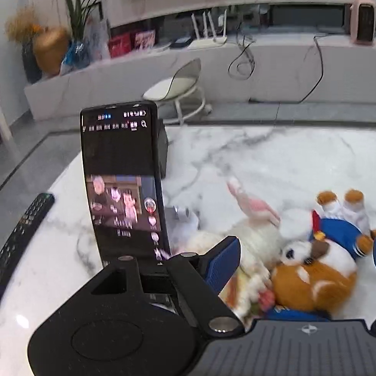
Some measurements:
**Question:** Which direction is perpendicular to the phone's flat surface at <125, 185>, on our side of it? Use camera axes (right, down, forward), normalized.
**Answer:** x=-0.37, y=0.25, z=-0.89

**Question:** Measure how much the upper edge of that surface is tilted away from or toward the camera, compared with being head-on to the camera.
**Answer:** Toward the camera by 17 deg

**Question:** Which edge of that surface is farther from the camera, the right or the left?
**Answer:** The left edge

